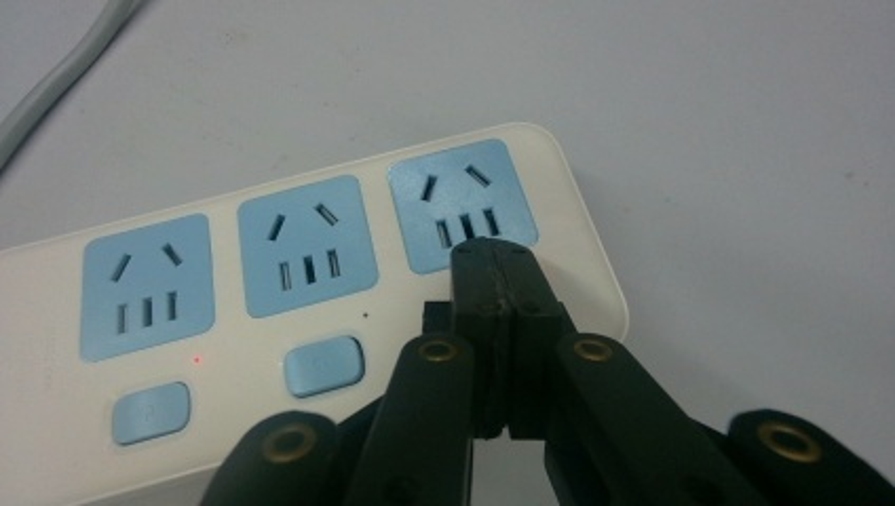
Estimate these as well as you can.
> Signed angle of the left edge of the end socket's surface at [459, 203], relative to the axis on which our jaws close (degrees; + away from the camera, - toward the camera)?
3
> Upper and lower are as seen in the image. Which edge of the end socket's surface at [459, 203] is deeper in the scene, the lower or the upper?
The upper edge.
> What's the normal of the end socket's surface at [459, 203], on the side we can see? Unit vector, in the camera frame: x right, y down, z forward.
(-0.04, -0.37, -0.93)
